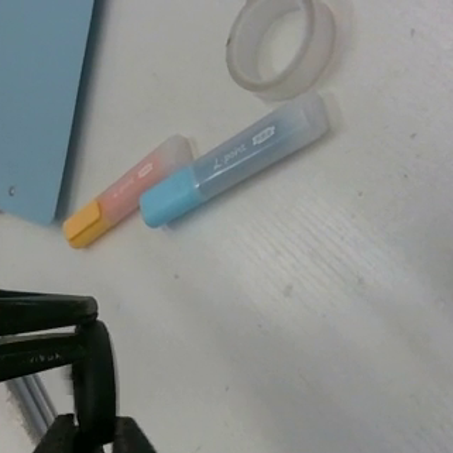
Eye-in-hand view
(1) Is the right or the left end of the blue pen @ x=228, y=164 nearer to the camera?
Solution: the right end
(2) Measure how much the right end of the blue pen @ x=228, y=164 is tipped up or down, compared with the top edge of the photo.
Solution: 30° up
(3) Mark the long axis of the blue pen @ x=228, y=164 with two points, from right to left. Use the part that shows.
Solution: x=325, y=107 and x=141, y=215
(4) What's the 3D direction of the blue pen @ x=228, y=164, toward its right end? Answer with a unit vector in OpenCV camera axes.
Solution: [0.79, -0.38, -0.48]
